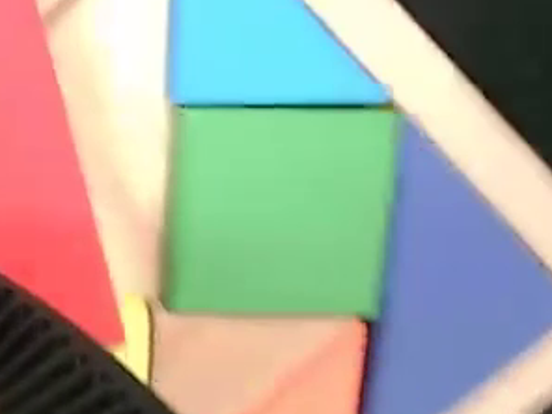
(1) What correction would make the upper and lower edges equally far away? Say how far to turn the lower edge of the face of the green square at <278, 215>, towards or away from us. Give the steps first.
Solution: Normal (right, down, forward): [0.36, 0.27, -0.89]
Result: turn it 17° towards us
